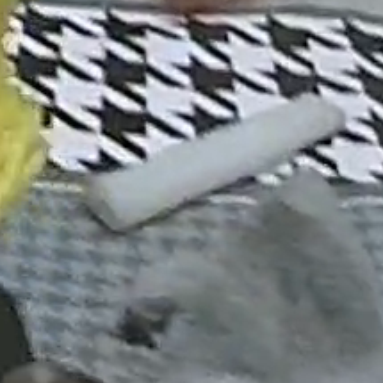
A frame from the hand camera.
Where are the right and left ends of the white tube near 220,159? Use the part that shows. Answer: 347,105 and 91,209
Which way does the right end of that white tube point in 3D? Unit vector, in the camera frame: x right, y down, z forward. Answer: [0.78, -0.29, 0.56]
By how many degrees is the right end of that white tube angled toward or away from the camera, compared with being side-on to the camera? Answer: 37° away
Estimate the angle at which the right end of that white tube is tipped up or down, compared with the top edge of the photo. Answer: 22° up
